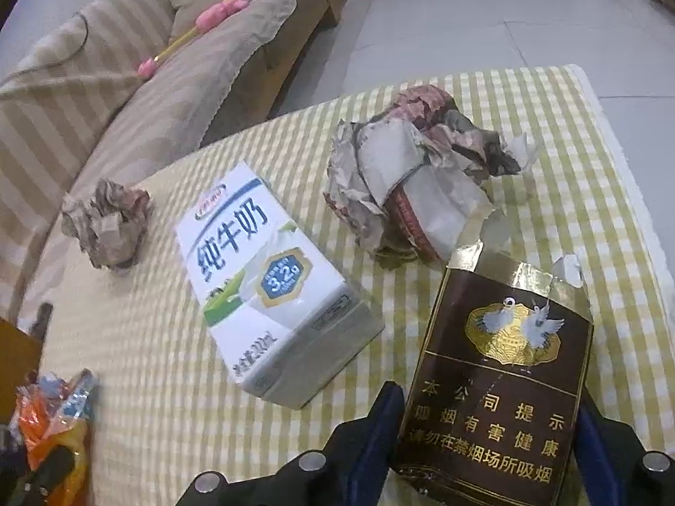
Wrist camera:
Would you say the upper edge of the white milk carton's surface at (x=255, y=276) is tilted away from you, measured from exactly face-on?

Yes

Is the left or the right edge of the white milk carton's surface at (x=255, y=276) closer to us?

Right

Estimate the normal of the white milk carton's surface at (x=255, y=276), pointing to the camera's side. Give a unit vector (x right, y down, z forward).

x=-0.42, y=-0.53, z=-0.74

